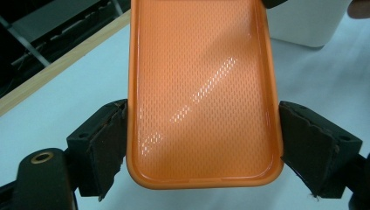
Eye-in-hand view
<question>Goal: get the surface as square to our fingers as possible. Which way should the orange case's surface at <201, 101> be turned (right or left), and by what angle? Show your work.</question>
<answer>Normal (right, down, forward): [-0.04, -0.17, -0.98]
Fingers: [0.00, -0.30, 0.95]
Result: turn it right by 2°</answer>
